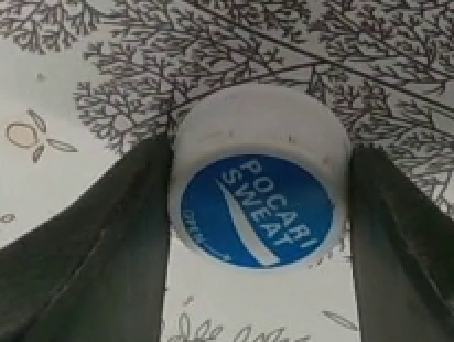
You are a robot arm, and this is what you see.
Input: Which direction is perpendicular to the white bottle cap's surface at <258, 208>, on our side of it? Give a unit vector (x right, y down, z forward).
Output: (-0.06, 0.60, -0.80)
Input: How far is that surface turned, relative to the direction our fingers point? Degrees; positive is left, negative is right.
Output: 1
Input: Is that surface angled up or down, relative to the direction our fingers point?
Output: Up
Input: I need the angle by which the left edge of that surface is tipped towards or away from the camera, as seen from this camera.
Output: 2 degrees away
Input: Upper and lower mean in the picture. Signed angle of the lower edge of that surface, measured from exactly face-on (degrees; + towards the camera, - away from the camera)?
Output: -39
